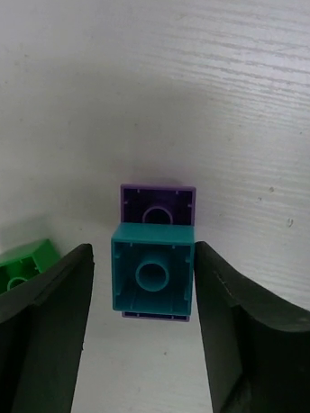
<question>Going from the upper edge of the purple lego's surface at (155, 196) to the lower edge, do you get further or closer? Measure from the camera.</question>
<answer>further</answer>
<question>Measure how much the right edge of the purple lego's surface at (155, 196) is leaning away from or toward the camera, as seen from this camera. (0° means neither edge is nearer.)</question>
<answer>toward by 8°</answer>
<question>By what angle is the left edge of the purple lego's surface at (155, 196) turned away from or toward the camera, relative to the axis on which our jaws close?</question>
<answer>away by 7°</answer>
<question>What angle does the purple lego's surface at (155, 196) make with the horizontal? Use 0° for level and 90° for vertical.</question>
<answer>2°</answer>
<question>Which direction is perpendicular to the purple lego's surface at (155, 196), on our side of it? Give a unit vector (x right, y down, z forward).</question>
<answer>(-0.13, 0.29, -0.95)</answer>
